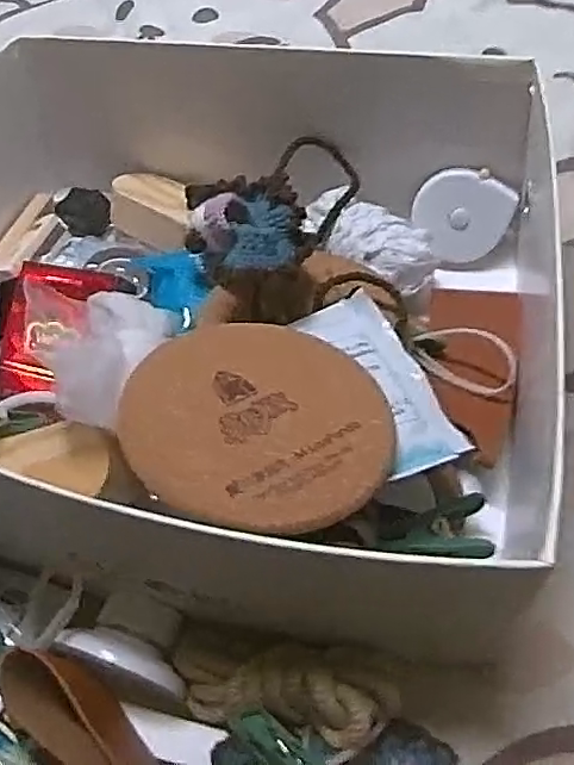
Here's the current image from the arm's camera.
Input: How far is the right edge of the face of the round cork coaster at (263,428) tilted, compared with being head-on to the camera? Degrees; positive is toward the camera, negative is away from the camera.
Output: -5
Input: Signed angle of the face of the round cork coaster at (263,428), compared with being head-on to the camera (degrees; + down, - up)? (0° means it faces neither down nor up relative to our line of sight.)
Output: -37
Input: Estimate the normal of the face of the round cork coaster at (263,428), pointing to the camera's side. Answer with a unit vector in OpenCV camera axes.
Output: x=0.09, y=-0.65, z=-0.75
